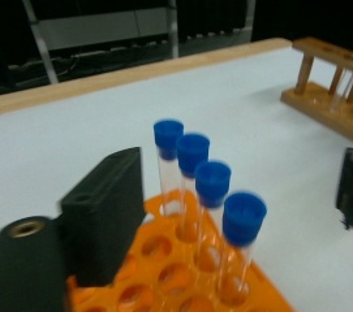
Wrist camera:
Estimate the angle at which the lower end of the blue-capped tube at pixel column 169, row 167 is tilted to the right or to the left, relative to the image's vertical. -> Right by 5 degrees
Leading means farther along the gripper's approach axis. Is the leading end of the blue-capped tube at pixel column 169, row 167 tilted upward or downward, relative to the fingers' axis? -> Down
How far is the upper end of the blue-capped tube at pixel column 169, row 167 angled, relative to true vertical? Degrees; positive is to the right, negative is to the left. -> 0
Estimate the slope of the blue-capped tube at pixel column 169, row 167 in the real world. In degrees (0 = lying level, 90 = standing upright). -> 90 degrees
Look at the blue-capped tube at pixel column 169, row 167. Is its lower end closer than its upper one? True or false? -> False
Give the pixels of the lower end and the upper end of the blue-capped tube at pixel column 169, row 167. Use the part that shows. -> column 173, row 215 and column 165, row 120
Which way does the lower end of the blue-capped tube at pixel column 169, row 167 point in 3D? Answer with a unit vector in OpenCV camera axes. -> [0.04, 0.76, 0.65]
